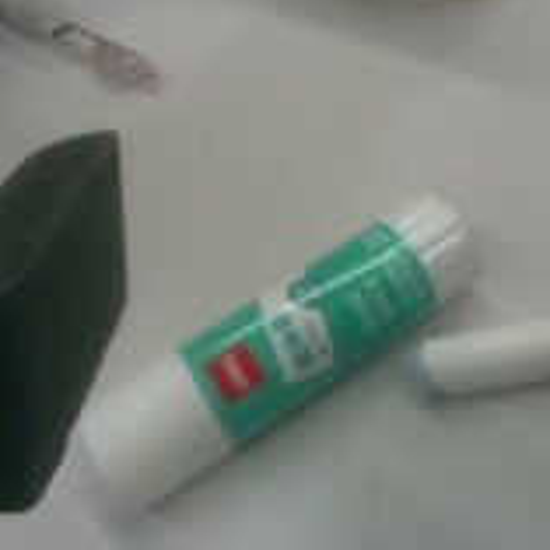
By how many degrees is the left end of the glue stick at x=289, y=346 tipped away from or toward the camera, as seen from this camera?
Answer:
toward the camera by 6°
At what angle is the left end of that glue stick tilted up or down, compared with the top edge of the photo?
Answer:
down by 34°
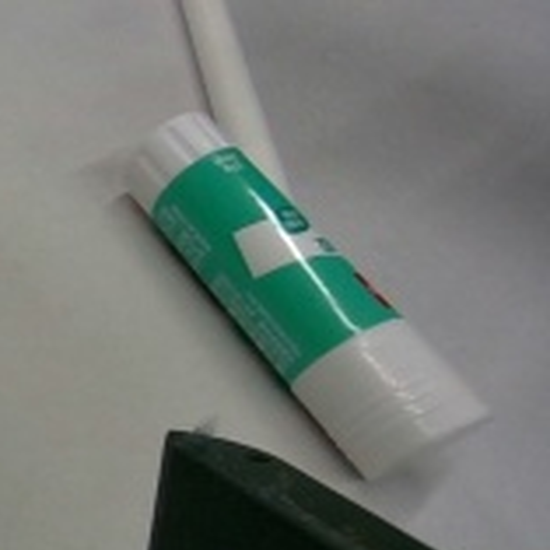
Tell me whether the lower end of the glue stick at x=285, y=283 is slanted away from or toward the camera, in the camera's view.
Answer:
toward the camera
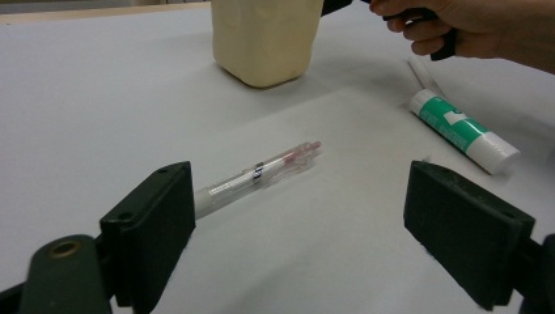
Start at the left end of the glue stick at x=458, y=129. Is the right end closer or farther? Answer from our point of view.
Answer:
closer
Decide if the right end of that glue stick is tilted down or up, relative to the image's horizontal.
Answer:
down
